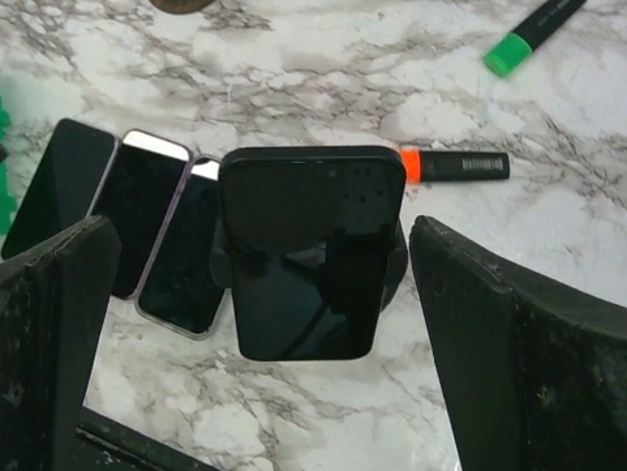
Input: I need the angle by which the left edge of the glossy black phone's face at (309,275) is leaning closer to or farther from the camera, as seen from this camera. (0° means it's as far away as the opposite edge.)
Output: Closer by 3°
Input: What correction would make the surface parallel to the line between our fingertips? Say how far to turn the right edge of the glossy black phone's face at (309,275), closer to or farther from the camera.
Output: 0°
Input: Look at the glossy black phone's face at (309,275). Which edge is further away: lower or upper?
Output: Lower
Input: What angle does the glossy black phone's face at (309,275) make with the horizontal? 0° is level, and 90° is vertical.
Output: 51°
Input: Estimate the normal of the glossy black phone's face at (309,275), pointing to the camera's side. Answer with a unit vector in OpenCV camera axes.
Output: (0.05, 0.71, -0.71)
